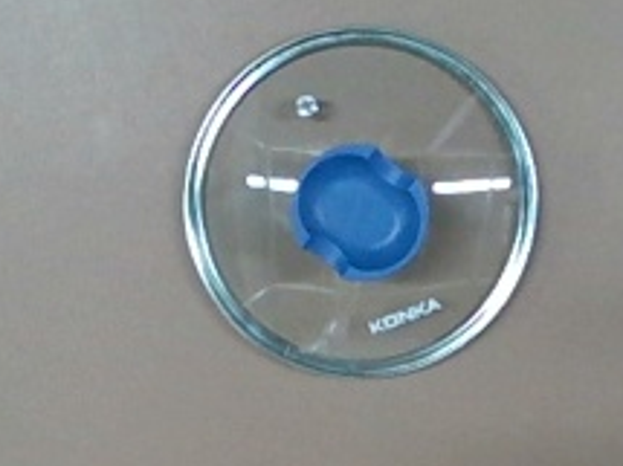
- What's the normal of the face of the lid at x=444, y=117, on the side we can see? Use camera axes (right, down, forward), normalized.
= [-0.04, 0.08, -1.00]
